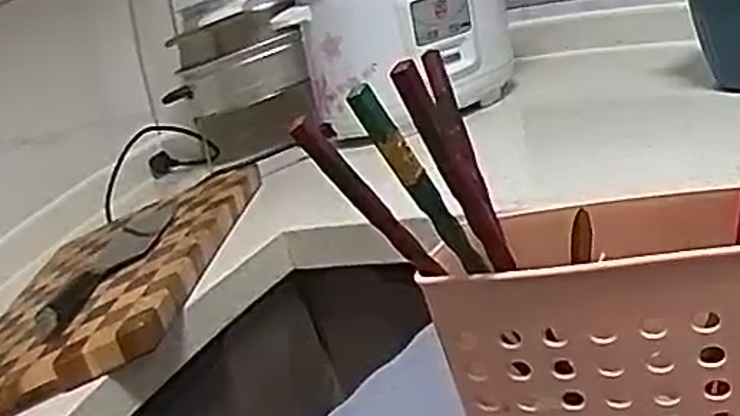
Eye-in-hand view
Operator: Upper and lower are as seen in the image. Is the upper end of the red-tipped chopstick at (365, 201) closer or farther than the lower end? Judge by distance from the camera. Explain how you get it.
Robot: Ends: upper (295, 121); lower (438, 280)
Axis, lower to upper (right, down, forward): x=-0.66, y=-0.68, z=-0.32
Result: Closer
